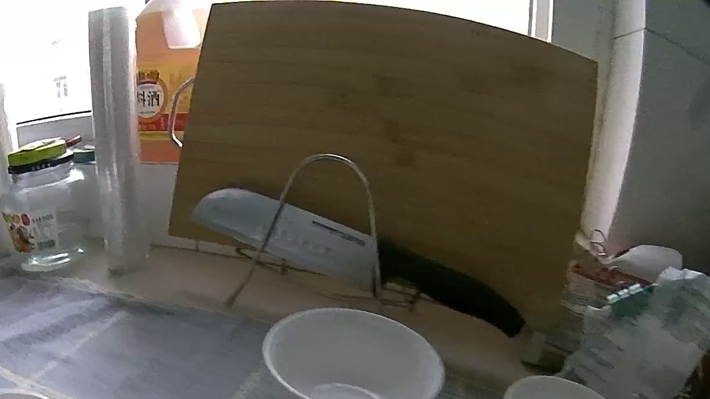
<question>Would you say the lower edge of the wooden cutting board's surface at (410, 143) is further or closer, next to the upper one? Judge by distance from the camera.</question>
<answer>Closer</answer>
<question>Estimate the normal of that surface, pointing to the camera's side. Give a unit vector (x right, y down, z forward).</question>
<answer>(-0.18, -0.12, -0.98)</answer>
